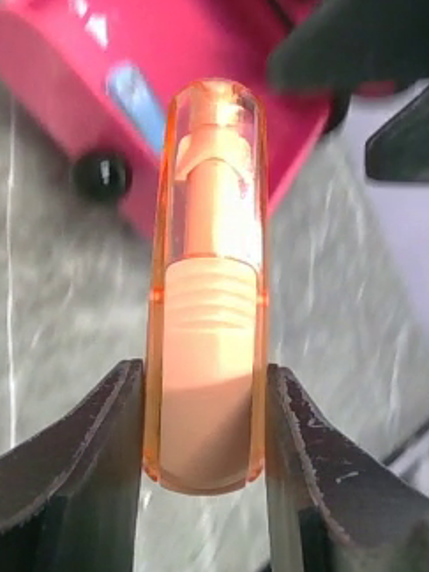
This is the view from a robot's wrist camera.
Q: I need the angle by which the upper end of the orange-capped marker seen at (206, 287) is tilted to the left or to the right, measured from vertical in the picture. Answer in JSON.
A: {"direction": "right", "degrees": 2}
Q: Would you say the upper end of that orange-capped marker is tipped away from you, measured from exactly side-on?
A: Yes.
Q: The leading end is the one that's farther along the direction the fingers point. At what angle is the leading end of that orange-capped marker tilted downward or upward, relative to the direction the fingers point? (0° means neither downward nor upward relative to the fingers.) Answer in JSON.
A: {"direction": "up", "degrees": 29}
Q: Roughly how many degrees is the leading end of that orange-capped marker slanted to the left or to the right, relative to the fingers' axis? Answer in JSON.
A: {"direction": "right", "degrees": 1}
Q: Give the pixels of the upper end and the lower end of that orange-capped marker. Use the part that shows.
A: (212, 80) and (200, 493)
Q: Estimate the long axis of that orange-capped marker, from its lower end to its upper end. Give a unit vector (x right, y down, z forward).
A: x=0.03, y=-0.98, z=0.19
